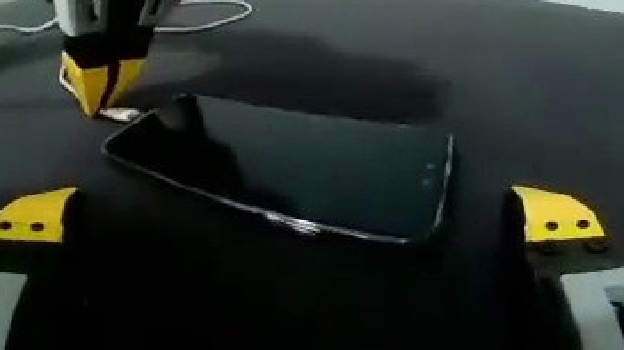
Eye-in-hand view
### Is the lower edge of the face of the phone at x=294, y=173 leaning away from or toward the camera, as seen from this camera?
Toward the camera

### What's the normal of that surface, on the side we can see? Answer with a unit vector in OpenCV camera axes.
[-0.04, -0.79, -0.62]

